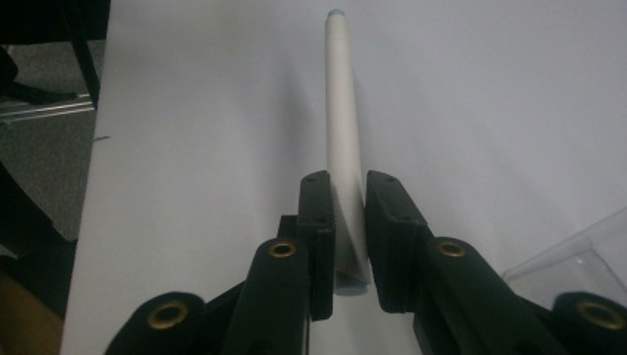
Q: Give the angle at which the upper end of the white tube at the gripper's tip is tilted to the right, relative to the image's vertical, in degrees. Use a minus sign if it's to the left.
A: -4
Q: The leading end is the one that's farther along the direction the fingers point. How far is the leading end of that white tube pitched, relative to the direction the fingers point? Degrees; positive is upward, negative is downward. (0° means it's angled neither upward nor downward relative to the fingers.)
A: 41
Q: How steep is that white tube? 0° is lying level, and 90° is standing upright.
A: 1 deg
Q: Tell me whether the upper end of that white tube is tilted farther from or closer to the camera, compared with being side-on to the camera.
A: Farther from the camera
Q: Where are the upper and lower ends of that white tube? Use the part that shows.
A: (334, 9) and (354, 294)
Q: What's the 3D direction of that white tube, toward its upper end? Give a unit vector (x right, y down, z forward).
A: [-0.01, -0.85, 0.52]
